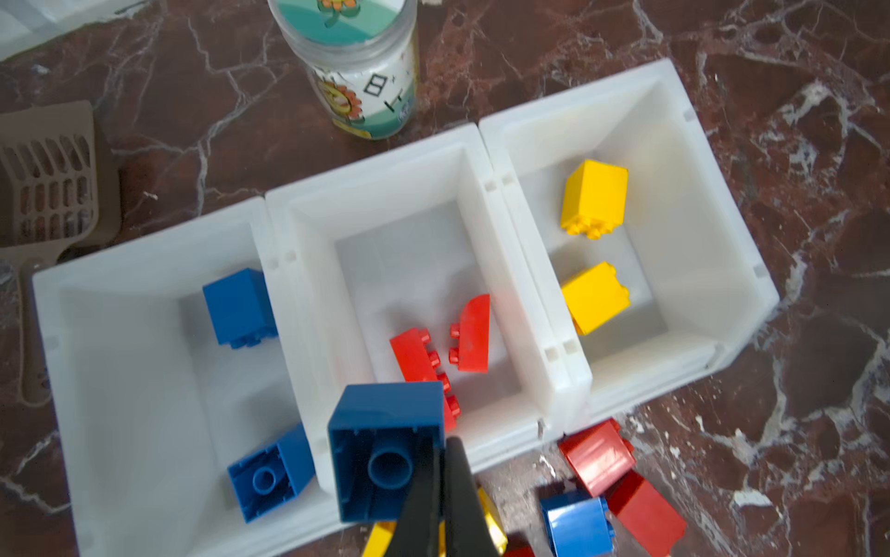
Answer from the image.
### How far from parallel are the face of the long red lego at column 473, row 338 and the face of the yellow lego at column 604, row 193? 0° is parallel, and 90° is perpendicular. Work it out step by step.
Normal (right, down, forward): [0.03, -0.12, -0.99]
Other normal: [0.04, -0.11, -0.99]
Result: 1 deg

